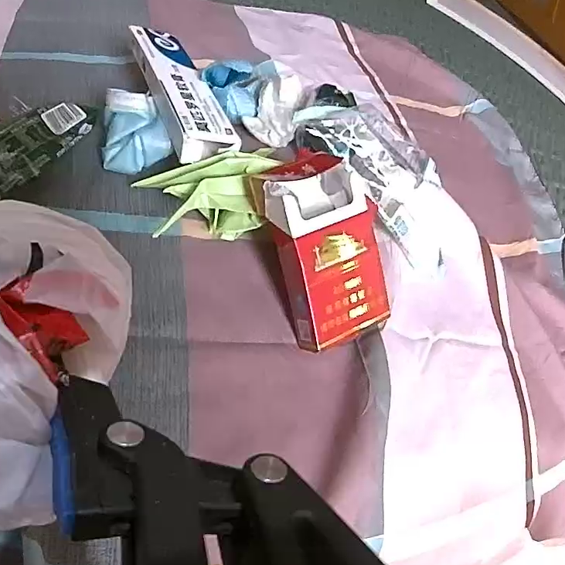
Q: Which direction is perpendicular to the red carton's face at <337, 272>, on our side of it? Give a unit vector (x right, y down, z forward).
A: [0.44, 0.02, -0.90]
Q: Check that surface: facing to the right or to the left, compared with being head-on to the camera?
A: Right.
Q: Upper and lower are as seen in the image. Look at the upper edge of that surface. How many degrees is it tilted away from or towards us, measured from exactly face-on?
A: 0°.
